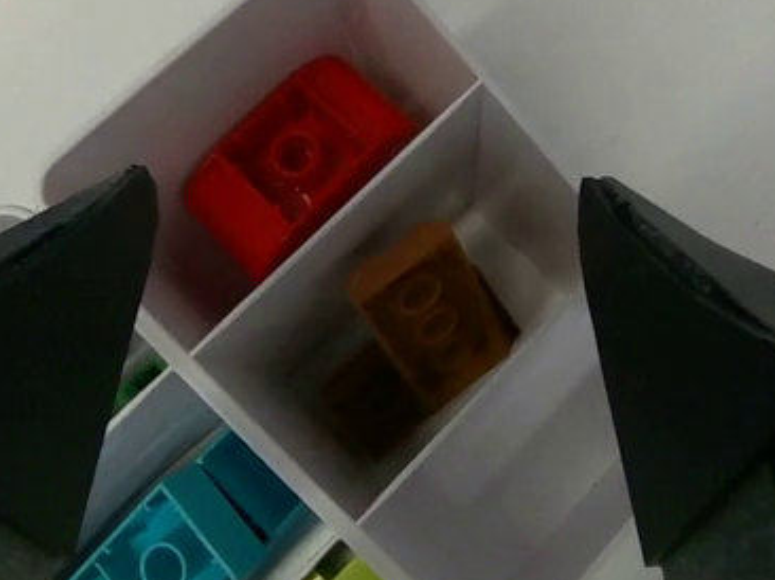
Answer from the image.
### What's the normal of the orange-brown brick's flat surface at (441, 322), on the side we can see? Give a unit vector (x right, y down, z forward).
x=0.33, y=0.48, z=-0.81

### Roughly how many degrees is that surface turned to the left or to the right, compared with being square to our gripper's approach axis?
24 degrees to the right

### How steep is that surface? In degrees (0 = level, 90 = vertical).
45 degrees

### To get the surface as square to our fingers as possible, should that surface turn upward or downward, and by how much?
turn it 34 degrees downward

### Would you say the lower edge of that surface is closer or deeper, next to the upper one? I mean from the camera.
deeper

